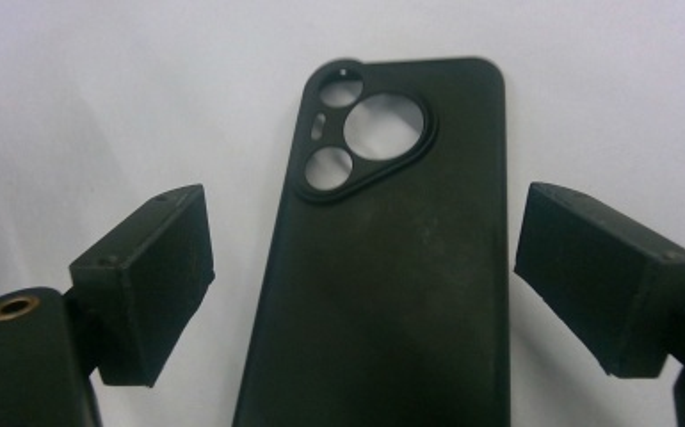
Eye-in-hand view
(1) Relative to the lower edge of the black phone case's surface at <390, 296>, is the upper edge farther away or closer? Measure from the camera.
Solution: Farther away
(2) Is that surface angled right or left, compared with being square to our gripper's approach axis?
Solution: Left
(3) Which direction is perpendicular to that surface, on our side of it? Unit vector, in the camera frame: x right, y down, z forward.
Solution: [-0.24, -0.40, -0.89]
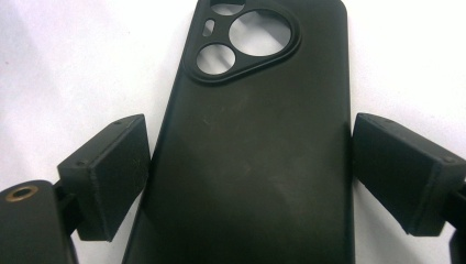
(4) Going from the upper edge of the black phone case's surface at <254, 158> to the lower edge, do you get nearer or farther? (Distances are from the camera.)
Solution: Nearer
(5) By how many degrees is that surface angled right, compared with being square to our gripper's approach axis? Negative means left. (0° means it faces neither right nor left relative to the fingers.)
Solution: -6
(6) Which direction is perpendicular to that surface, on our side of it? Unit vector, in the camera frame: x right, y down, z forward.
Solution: [-0.07, -0.39, -0.92]
